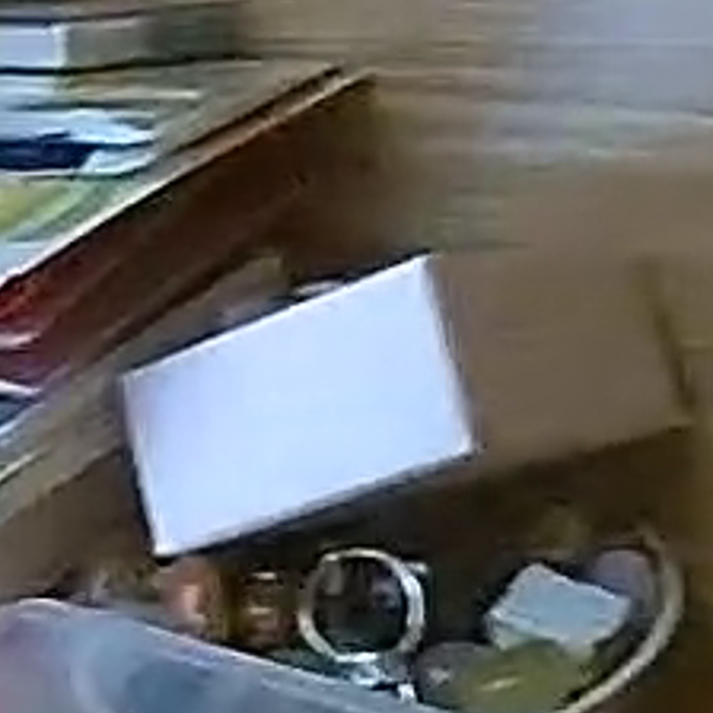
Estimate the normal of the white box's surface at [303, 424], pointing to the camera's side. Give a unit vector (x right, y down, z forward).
x=-0.59, y=0.09, z=-0.81
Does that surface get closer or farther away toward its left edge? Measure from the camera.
farther away
